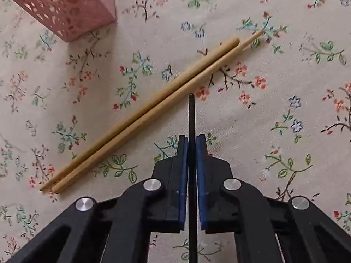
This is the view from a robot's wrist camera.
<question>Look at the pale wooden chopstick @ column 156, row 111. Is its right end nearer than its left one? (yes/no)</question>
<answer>yes</answer>
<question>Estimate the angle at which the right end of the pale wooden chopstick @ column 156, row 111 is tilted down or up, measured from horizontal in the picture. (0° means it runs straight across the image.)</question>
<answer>up by 38 degrees</answer>
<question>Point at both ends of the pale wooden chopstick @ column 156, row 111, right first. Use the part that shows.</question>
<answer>column 262, row 30 and column 52, row 192</answer>
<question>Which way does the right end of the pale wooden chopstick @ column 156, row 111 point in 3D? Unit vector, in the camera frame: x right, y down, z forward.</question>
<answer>[0.79, -0.60, -0.11]</answer>
